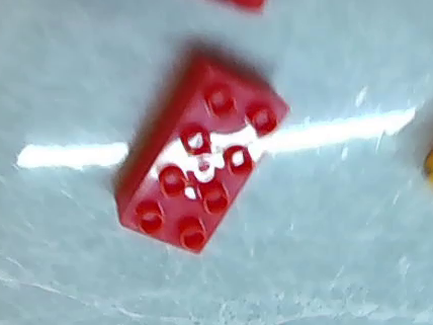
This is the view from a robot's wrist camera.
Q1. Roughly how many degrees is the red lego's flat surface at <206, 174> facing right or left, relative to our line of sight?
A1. 12° right

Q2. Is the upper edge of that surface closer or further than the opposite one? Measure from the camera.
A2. Closer

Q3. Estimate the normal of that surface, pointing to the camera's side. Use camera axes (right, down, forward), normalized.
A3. [0.20, 0.40, -0.89]

